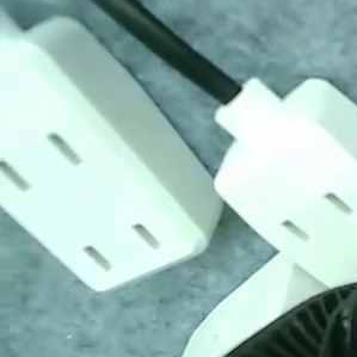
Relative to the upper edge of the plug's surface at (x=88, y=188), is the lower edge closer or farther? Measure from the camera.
Farther.
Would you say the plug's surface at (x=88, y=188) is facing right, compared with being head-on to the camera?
No.
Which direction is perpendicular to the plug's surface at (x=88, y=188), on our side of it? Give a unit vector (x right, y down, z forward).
x=-0.22, y=0.55, z=-0.81
